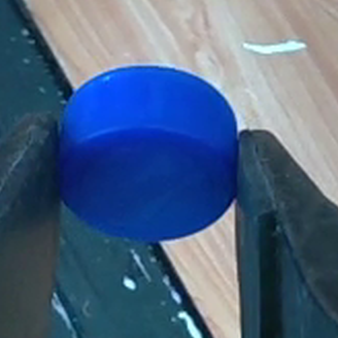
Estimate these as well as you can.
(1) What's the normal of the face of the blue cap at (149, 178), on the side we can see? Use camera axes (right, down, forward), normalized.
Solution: [-0.01, 0.69, -0.73]
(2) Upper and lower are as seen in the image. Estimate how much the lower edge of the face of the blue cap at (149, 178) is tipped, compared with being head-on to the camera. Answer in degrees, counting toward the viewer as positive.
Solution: -44
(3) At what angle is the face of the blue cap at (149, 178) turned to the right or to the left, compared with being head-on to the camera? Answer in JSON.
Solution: {"direction": "left", "degrees": 2}
